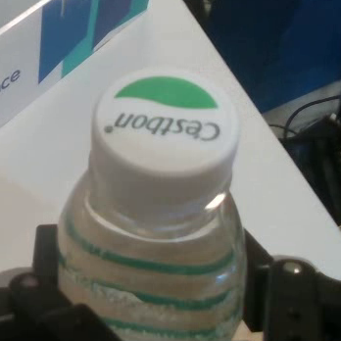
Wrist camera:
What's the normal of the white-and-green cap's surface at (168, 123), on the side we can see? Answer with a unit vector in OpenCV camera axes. (0.12, -0.62, -0.78)
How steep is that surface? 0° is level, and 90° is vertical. 8 deg
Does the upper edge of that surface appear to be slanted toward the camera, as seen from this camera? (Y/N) N
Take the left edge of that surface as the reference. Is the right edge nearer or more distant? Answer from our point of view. More distant
